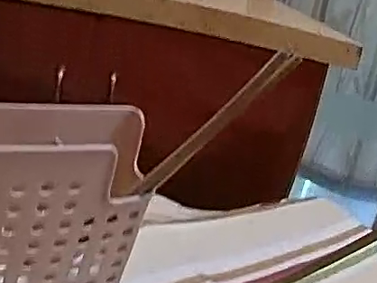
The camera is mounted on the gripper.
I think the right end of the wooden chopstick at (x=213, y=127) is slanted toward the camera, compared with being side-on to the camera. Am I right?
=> yes
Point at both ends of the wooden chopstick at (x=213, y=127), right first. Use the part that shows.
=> (x=292, y=49) and (x=130, y=200)
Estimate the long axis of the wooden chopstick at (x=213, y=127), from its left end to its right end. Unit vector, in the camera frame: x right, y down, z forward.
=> [0.70, -0.60, -0.38]
